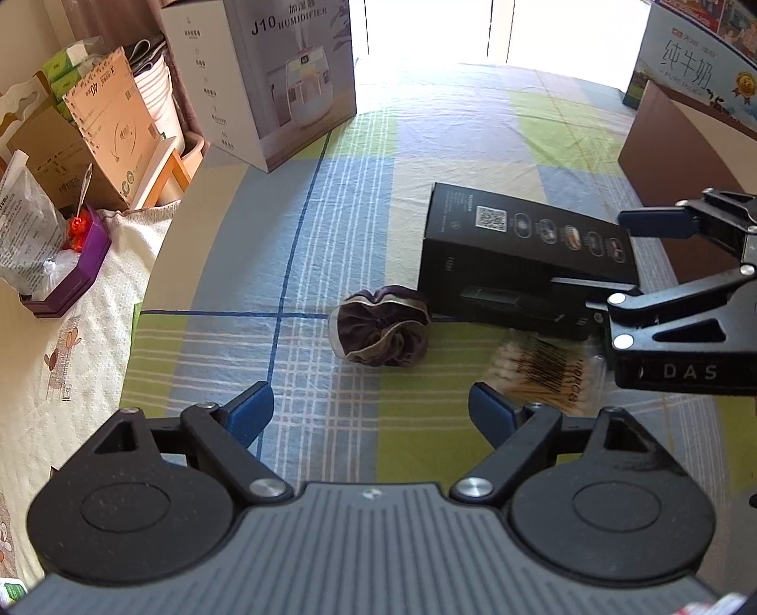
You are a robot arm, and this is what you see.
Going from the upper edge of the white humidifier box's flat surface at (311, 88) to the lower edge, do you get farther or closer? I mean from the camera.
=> farther
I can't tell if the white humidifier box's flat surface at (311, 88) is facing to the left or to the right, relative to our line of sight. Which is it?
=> to the right
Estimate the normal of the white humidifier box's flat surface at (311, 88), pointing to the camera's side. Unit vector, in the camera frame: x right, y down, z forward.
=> (0.78, 0.55, -0.30)
